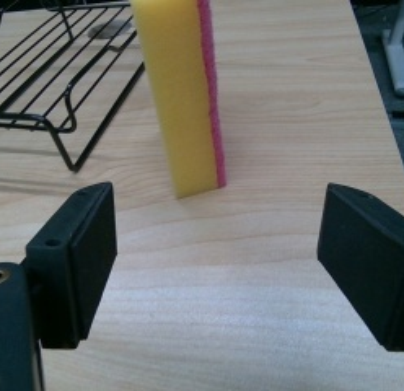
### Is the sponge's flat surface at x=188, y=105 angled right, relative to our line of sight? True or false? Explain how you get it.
Normal (right, down, forward): x=0.20, y=0.71, z=-0.68
Result: true

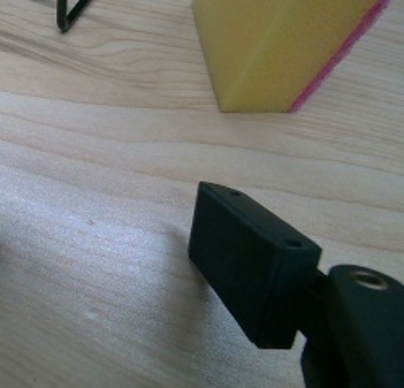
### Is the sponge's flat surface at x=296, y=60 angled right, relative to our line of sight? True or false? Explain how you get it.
Normal (right, down, forward): x=0.15, y=0.88, z=-0.45
Result: true

